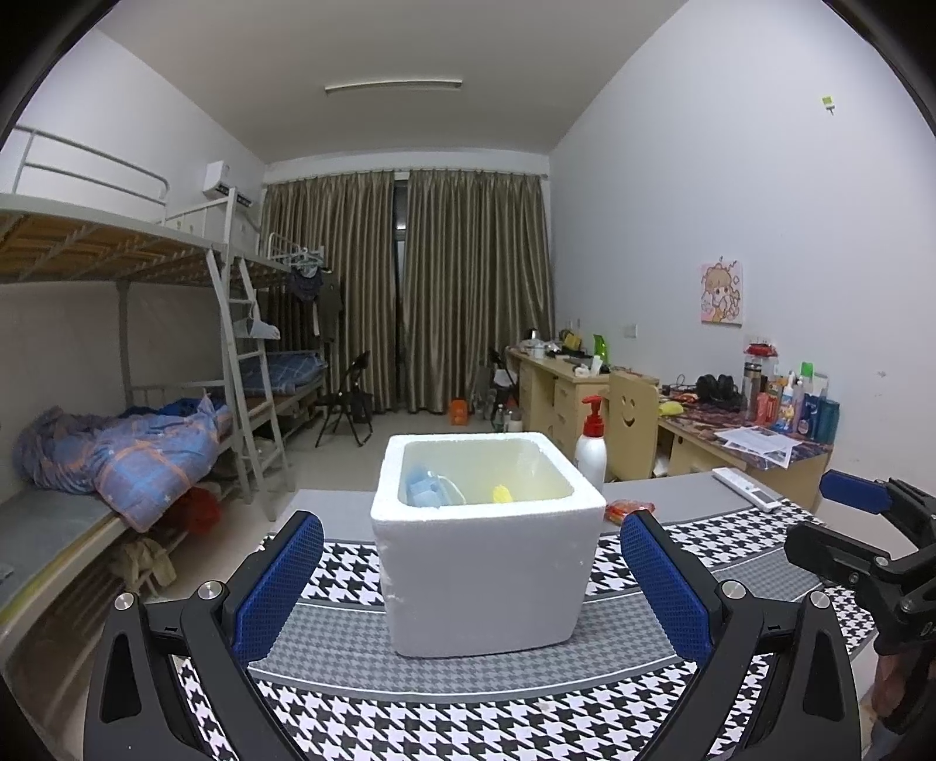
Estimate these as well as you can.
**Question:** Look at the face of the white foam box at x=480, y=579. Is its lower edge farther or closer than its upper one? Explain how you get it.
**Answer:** Normal (right, down, forward): x=0.12, y=0.17, z=-0.98
Result: farther

